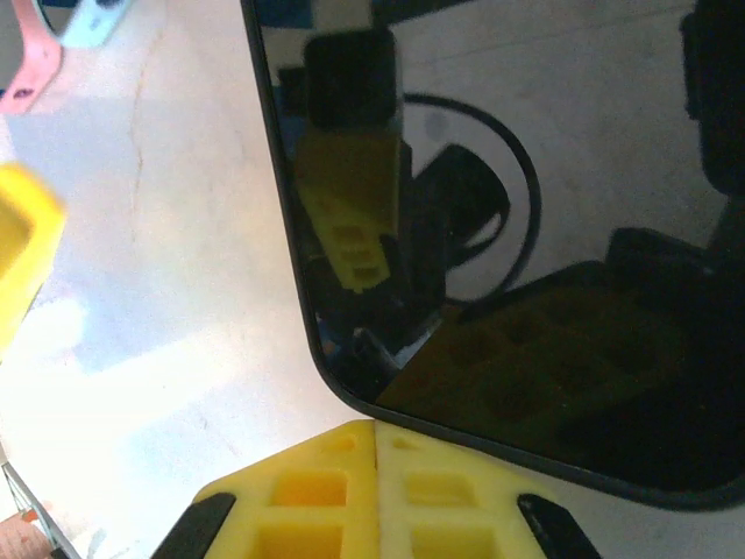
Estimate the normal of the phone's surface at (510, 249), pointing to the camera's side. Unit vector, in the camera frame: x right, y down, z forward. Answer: (-0.61, 0.26, -0.75)
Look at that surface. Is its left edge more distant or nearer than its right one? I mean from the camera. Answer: more distant
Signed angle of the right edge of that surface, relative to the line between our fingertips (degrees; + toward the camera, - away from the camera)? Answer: 37
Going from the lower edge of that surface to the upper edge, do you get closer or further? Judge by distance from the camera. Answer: closer
